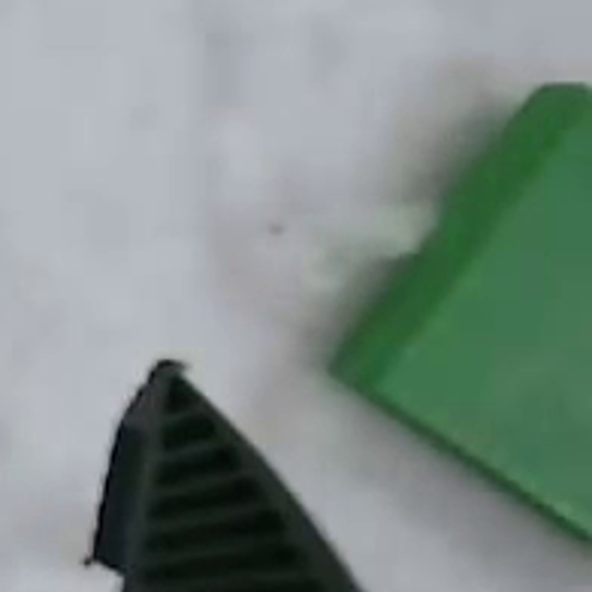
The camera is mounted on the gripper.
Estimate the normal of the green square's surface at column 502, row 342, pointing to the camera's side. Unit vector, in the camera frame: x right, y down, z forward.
(0.34, 0.11, -0.93)
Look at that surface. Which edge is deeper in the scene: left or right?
Right
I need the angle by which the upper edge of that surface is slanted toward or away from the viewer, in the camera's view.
8 degrees toward
